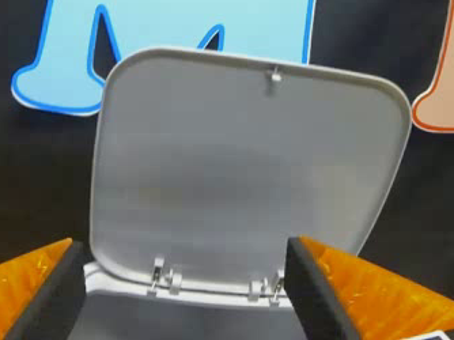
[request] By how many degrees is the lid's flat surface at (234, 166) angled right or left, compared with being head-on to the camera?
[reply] right by 3°
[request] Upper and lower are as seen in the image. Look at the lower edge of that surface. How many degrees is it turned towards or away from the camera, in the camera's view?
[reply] away from the camera by 30°
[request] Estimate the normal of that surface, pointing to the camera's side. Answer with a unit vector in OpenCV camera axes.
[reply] [0.02, 0.51, -0.86]
